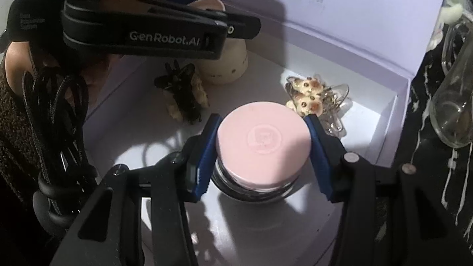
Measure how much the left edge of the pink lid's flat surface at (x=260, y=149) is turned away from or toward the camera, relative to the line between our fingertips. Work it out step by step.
Normal (right, down, forward): x=-0.12, y=-0.45, z=-0.89
Line between the fingertips: x=0.99, y=0.02, z=-0.12
Result: away from the camera by 1°
